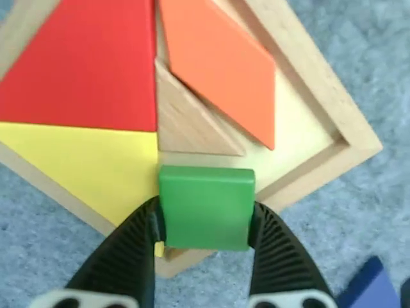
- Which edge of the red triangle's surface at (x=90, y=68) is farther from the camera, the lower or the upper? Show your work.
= Normal (right, down, forward): [-0.06, 0.47, -0.88]
Result: Lower
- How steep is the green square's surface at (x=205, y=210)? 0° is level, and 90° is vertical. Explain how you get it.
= Normal (right, down, forward): [-0.09, 0.45, -0.89]
Up: [-0.04, 0.50, -0.87]
Result: 4 degrees
